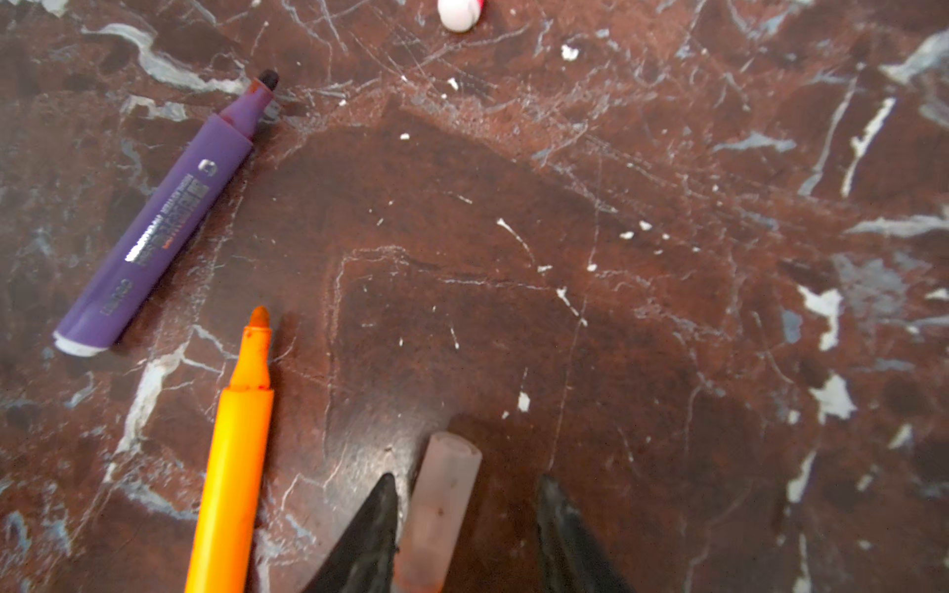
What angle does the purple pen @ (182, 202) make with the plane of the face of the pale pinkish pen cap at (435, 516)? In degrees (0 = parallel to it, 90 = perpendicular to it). 6 degrees
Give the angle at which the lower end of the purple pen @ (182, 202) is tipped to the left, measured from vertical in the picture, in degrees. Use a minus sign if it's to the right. 36
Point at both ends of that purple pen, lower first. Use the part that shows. (73, 355) and (276, 73)
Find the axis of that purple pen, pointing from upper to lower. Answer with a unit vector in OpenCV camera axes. x=-0.59, y=0.81, z=-0.06
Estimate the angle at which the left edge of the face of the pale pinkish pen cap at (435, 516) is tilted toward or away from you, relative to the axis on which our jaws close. away by 6 degrees
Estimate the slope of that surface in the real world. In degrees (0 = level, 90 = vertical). 6 degrees
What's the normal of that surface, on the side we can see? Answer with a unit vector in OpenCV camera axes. x=-0.06, y=-0.25, z=-0.97
